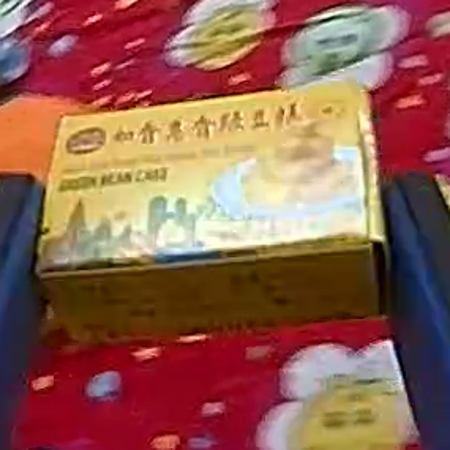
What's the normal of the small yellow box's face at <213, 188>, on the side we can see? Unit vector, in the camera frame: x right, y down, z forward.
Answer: (-0.19, -0.60, -0.78)
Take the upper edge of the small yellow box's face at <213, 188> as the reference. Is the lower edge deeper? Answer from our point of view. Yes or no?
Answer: no
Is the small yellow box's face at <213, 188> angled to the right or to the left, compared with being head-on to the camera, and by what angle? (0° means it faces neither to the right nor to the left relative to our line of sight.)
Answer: 15 deg to the left
